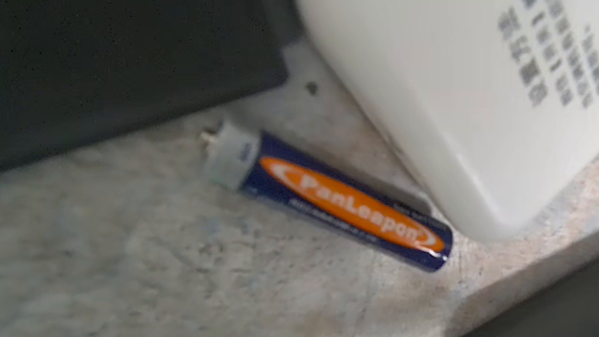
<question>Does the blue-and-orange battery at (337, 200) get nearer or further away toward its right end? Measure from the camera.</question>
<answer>Further away</answer>
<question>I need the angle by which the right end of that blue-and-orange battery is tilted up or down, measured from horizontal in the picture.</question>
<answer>26° down</answer>
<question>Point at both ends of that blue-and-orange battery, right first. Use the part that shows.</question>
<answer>(448, 255) and (204, 136)</answer>
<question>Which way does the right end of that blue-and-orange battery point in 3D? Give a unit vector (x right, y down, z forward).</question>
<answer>x=0.86, y=0.42, z=0.29</answer>
